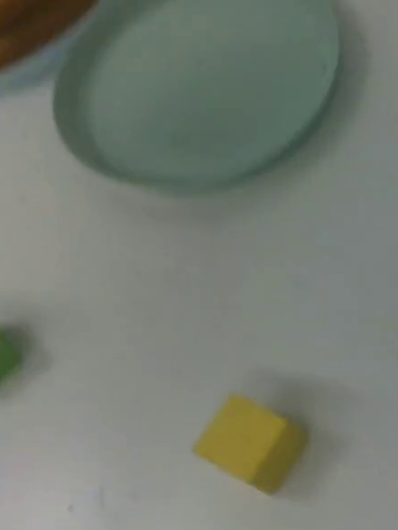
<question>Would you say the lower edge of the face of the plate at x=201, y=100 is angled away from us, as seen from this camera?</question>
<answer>No.</answer>
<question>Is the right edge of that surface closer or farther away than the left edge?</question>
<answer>Closer.</answer>
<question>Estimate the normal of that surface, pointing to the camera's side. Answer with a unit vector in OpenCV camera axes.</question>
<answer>[-0.39, -0.47, -0.79]</answer>
